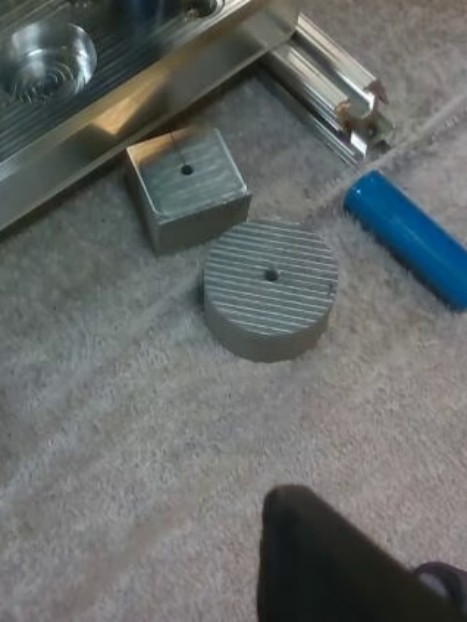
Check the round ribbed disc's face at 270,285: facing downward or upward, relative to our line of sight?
Up
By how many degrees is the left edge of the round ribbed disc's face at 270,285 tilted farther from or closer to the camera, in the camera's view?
5 deg closer
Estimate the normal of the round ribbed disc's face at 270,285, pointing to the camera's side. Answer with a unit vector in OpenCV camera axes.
[0.04, -0.40, -0.92]
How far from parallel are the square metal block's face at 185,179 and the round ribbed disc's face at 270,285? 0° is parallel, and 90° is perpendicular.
1 deg
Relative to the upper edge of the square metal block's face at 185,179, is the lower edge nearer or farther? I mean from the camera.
Nearer
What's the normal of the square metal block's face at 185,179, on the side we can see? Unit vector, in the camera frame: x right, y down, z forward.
[0.03, -0.39, -0.92]
